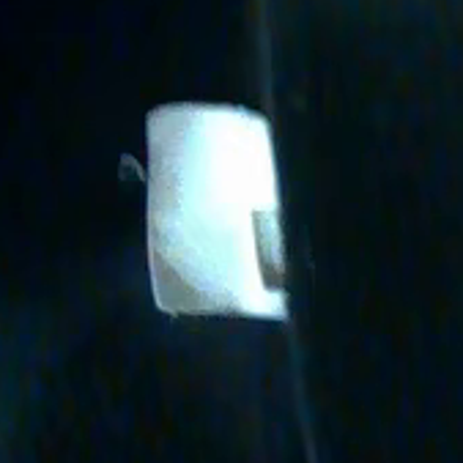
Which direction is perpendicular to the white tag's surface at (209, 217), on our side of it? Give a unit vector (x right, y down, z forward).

[-0.18, 0.16, -0.97]

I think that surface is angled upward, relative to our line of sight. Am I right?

No.

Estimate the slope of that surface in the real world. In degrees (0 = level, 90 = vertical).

11 deg.

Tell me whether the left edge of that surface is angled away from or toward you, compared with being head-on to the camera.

Away.

